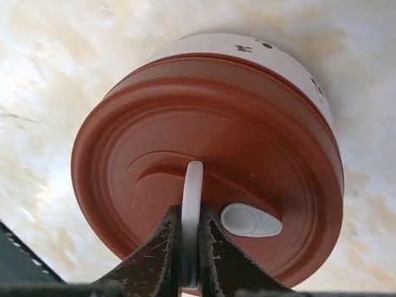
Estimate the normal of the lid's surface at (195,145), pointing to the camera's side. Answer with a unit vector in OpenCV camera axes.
(-0.20, 0.50, -0.84)
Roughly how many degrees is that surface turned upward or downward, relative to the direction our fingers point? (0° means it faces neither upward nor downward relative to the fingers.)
upward by 17 degrees
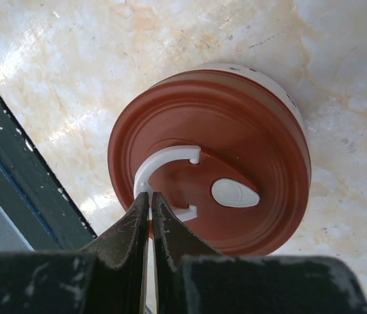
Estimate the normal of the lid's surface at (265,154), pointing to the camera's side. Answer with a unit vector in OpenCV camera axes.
(-0.31, 0.36, -0.88)
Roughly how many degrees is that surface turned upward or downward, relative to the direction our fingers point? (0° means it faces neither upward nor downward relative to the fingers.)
upward by 26 degrees
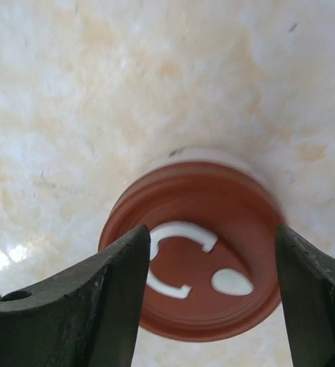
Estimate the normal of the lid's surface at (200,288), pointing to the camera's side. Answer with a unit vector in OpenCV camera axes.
(-0.11, 0.33, -0.94)
